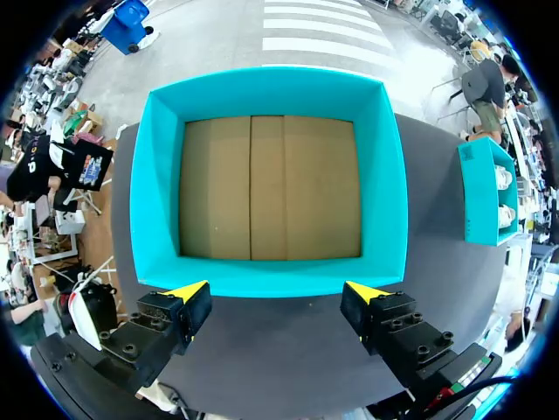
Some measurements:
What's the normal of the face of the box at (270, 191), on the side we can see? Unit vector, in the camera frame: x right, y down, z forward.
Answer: x=0.02, y=-0.02, z=-1.00
